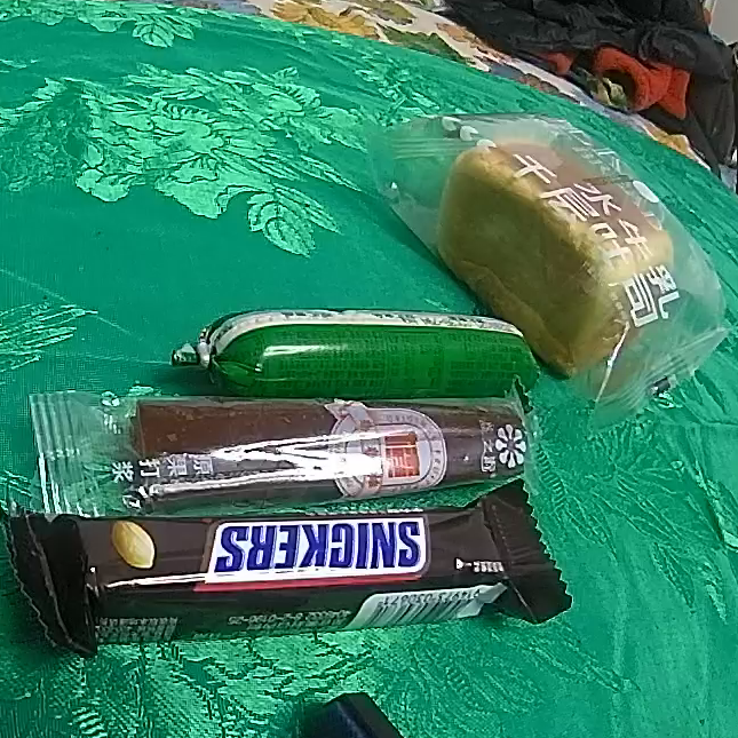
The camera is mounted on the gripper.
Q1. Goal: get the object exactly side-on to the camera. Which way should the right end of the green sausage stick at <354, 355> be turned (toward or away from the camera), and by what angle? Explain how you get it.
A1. Ends: right <534, 364>; left <172, 353>
Axis, left to right (right, down, forward): [0.88, 0.01, 0.48]
Result: turn it 30 degrees toward the camera

